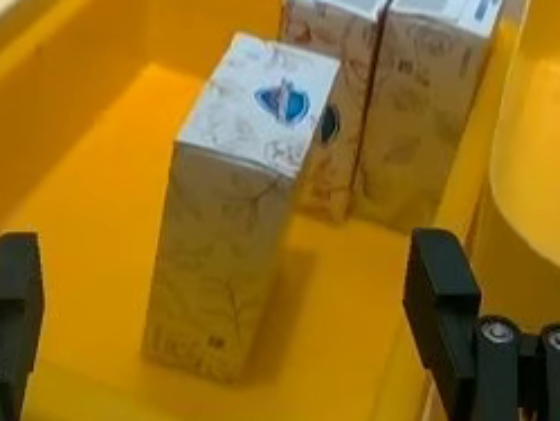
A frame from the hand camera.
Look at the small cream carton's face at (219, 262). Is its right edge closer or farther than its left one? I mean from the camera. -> Closer
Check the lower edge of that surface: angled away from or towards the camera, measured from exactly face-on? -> Away
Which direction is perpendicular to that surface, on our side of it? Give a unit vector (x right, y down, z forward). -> [-0.25, 0.66, -0.71]
